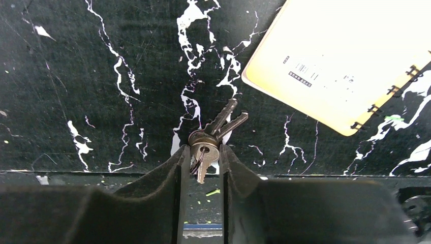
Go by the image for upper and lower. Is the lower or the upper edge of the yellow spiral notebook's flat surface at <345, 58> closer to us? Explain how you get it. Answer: Normal (right, down, forward): (-0.02, 0.50, -0.87)
Result: the upper edge
